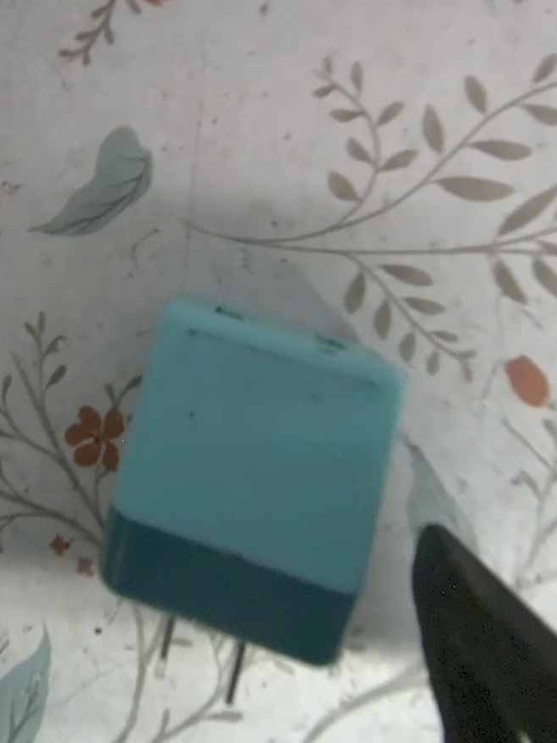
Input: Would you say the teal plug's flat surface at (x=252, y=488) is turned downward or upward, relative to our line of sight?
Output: Down.
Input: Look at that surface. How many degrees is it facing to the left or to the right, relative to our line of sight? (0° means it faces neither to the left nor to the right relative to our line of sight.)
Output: 0°.
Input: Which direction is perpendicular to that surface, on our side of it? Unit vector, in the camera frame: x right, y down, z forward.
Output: (0.05, 0.22, -0.97)
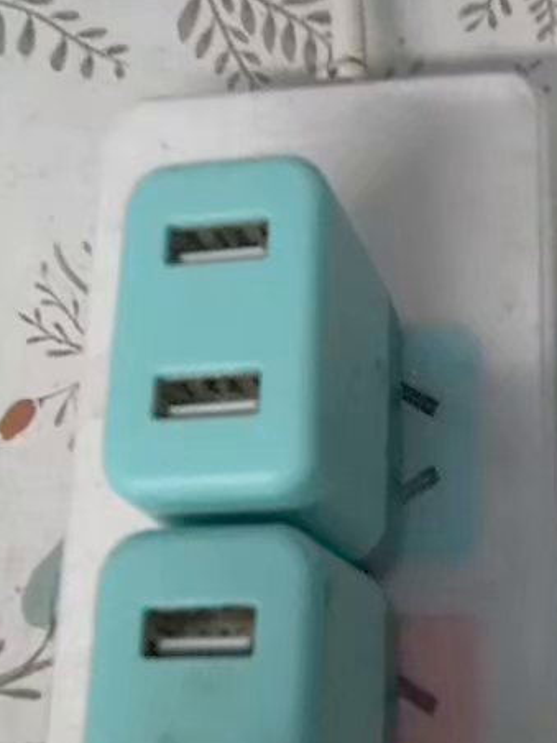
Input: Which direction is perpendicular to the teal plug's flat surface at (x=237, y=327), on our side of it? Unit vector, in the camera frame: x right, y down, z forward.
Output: (-0.29, -0.32, -0.90)
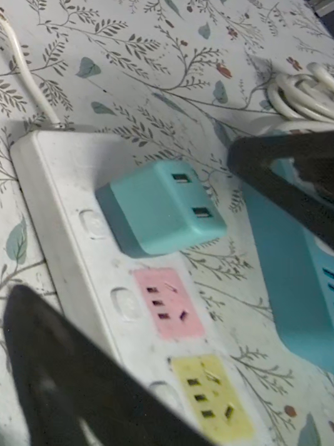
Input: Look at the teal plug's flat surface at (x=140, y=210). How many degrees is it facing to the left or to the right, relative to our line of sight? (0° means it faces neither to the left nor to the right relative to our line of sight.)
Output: Left by 37°.
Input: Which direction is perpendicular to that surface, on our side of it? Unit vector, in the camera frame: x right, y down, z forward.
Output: (-0.57, 0.15, -0.81)
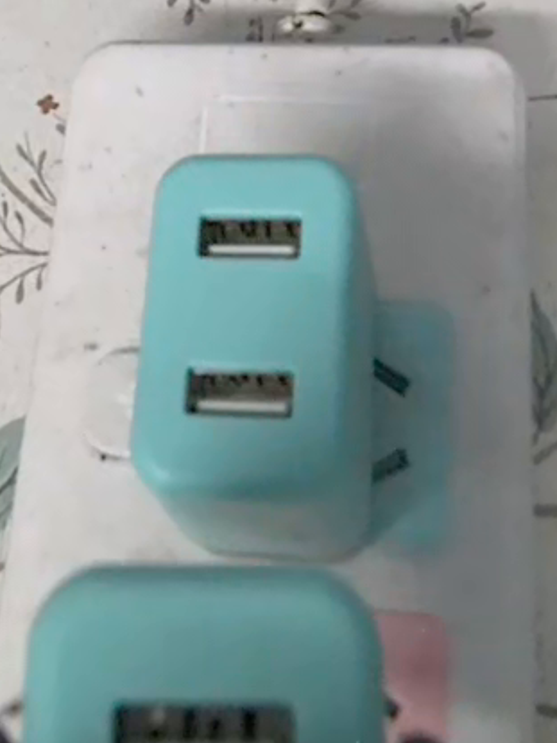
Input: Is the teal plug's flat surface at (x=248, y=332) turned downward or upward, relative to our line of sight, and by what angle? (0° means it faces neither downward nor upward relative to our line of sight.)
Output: Up by 15°.
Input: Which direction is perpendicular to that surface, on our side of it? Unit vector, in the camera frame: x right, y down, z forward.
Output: (-0.10, -0.23, -0.97)
